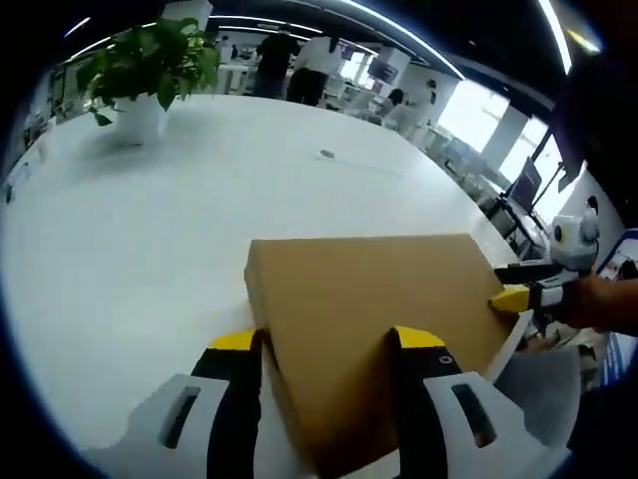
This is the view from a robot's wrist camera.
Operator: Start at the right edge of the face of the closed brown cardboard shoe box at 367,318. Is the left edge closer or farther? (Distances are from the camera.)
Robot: Closer.
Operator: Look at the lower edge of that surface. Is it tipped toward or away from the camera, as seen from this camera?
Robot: Toward.
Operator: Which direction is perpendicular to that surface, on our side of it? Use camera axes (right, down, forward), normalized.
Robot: x=0.31, y=-0.61, z=-0.73
